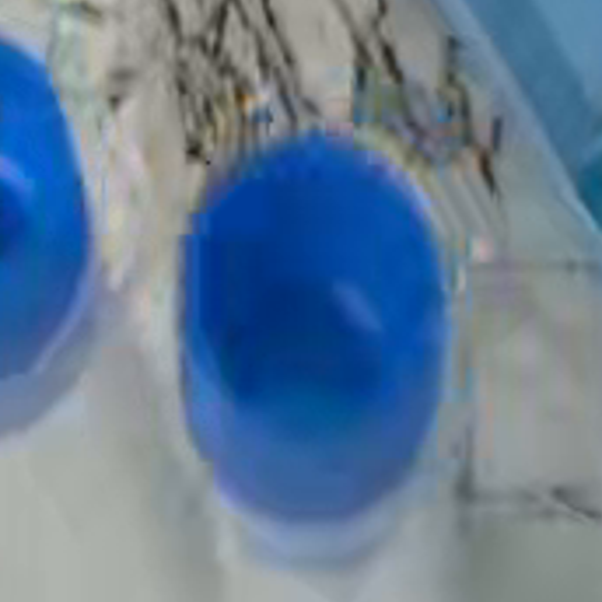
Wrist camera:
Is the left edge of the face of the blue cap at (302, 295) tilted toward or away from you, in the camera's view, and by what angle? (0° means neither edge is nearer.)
2 deg away.

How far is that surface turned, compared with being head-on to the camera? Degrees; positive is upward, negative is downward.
9

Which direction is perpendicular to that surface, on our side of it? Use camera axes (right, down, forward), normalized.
x=-0.04, y=-0.15, z=-0.99

